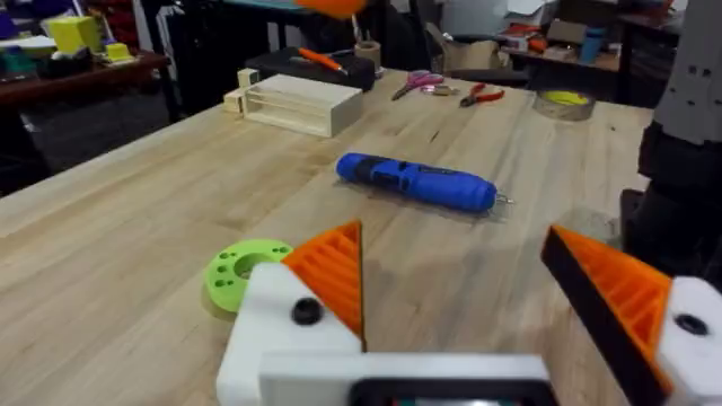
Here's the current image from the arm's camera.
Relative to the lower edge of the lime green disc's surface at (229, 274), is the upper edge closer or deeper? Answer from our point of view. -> deeper
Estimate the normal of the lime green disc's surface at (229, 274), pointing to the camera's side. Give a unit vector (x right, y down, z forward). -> (0.01, -0.84, -0.54)
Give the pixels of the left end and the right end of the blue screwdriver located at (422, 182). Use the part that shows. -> (337, 161) and (513, 205)
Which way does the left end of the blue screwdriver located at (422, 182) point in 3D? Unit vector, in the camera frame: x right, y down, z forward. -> (-0.88, -0.25, 0.39)
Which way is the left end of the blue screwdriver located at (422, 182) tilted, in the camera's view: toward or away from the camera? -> away
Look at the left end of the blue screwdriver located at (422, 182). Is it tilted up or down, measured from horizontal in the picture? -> up
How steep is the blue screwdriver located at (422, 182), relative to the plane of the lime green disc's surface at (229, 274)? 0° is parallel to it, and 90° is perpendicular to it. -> 1 degree
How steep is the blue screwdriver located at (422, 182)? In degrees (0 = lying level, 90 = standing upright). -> 1 degree
